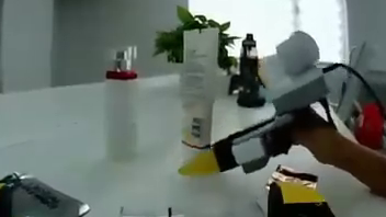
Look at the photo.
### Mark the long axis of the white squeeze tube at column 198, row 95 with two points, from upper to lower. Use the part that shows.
column 201, row 28 and column 192, row 162

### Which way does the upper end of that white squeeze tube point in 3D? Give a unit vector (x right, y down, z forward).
x=0.07, y=-0.99, z=-0.13

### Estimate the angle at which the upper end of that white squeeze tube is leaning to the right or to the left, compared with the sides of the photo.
To the right by 4 degrees.

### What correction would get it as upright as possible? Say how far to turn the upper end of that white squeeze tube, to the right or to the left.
Turn it to the left by 1 degree.

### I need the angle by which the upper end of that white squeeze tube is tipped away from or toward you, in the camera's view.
Toward me by 4 degrees.

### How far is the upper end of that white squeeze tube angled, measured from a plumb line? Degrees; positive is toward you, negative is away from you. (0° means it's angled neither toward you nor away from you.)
-5

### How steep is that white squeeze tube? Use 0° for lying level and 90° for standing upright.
85 degrees.

